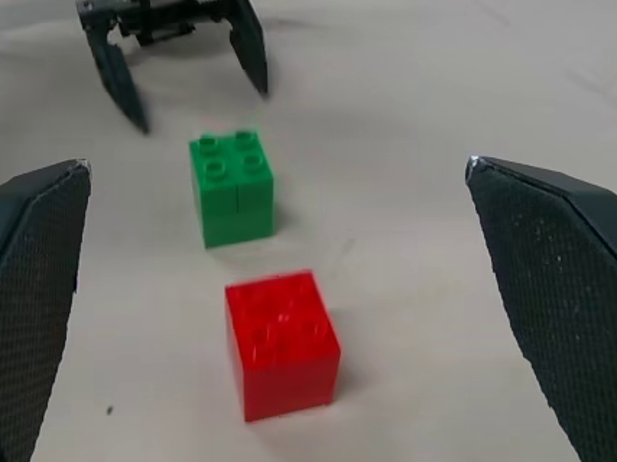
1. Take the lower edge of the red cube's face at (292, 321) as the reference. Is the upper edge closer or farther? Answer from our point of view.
farther
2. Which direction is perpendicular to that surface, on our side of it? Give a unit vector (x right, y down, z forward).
x=-0.01, y=-0.61, z=-0.79
